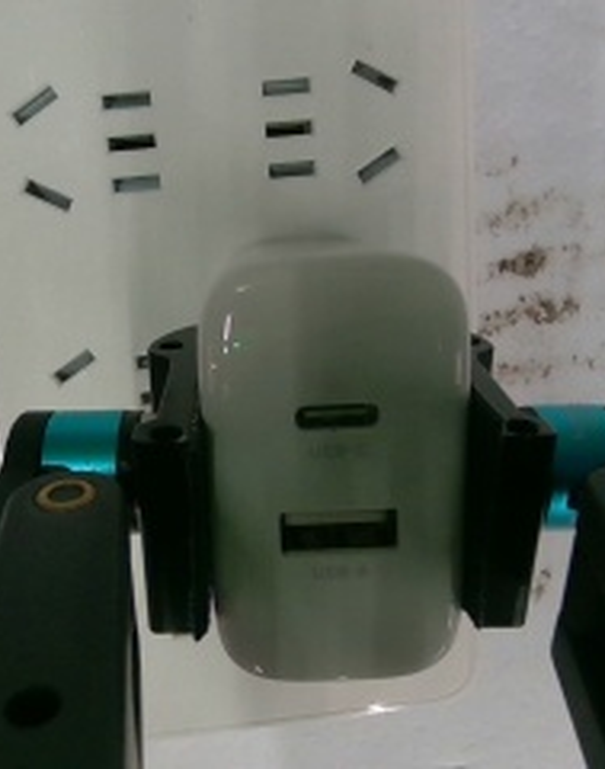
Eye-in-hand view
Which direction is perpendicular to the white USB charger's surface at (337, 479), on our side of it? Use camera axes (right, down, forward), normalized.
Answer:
[0.10, 0.15, -0.98]
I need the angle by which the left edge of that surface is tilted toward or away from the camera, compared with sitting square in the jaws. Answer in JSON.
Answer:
{"direction": "toward", "degrees": 1}
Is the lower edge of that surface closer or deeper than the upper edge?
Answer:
deeper
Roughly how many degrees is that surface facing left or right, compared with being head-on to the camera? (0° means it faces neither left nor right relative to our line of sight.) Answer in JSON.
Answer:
{"direction": "right", "degrees": 9}
